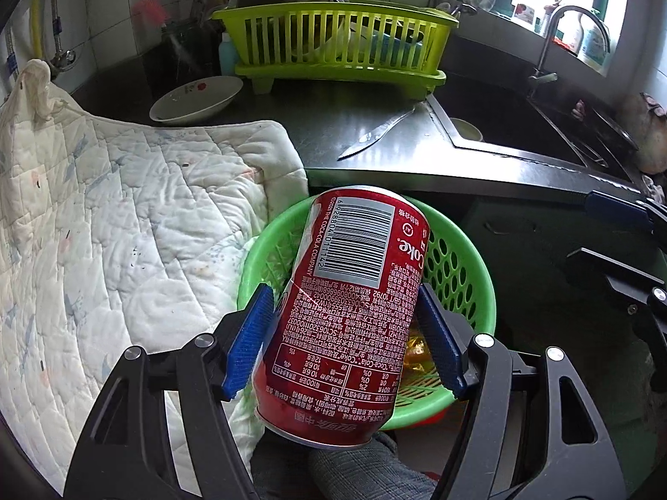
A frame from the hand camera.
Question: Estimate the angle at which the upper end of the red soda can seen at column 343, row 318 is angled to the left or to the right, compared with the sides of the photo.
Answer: 15° right

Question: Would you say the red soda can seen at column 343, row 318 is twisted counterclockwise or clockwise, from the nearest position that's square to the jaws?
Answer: CW

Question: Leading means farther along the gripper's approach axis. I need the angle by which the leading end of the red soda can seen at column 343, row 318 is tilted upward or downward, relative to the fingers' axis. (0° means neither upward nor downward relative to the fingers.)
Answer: 46° up

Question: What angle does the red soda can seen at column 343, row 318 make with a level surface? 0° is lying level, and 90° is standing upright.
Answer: 11°

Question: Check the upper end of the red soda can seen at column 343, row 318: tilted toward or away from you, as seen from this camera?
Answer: away

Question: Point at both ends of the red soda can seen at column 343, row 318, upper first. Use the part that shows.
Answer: column 375, row 187 and column 308, row 445

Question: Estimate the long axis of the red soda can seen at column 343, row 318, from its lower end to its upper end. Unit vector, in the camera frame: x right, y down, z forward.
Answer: (0.26, -0.90, 0.35)

